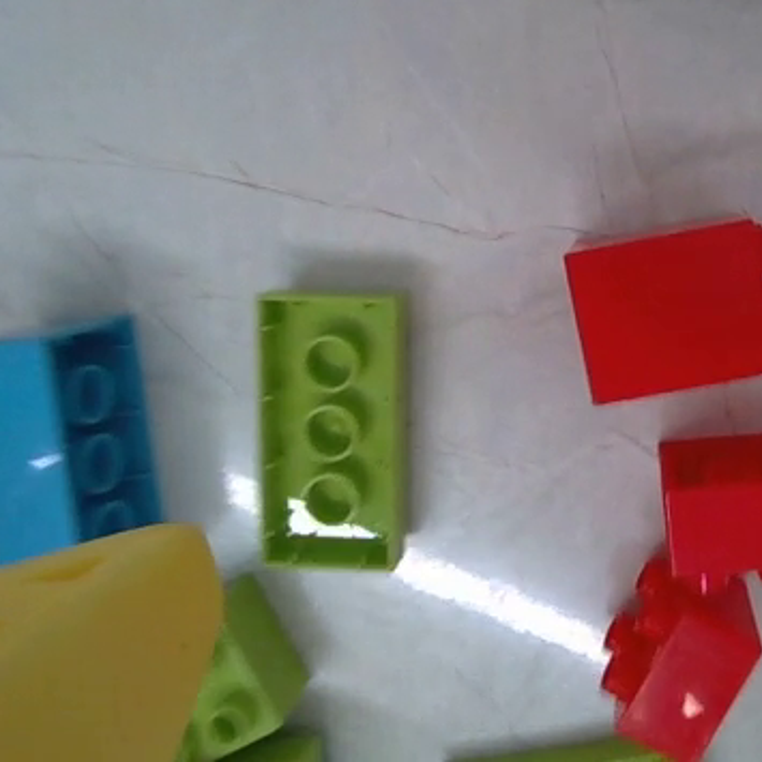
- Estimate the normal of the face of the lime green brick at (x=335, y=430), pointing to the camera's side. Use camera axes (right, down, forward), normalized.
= [-0.27, 0.24, -0.93]
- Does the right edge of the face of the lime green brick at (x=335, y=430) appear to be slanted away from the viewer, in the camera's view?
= no
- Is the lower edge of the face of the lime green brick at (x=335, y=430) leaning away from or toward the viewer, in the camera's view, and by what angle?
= away from the viewer by 18°
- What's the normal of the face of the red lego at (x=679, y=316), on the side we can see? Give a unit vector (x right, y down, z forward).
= [-0.29, 0.21, -0.93]
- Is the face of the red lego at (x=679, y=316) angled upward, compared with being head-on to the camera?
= no
